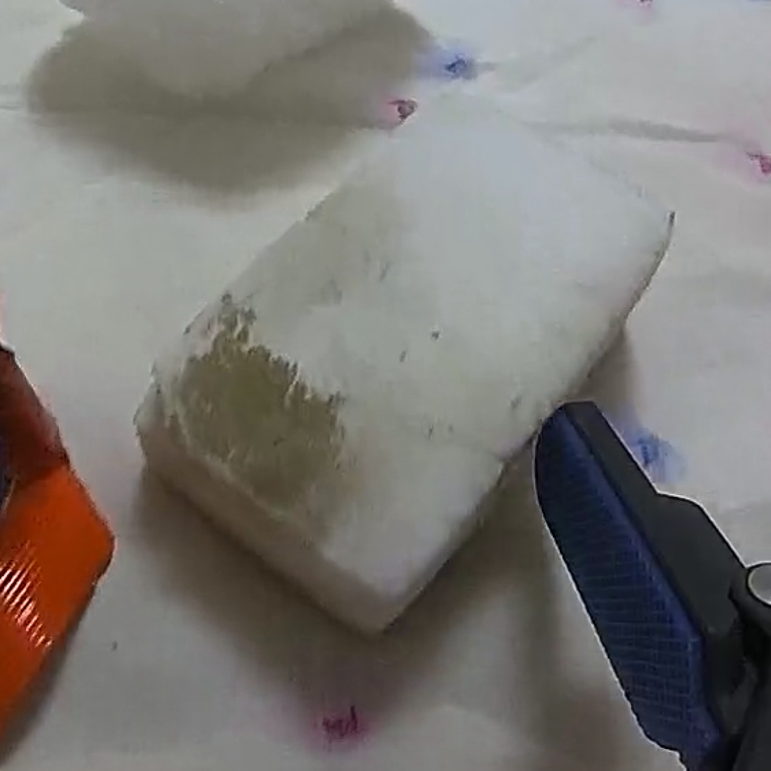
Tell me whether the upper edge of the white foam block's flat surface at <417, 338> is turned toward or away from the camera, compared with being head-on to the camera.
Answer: Away from the camera.
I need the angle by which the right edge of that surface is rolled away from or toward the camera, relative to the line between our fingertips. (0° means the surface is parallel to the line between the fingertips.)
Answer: 1 degree toward the camera.
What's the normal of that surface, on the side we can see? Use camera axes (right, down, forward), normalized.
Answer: [0.13, -0.41, -0.90]
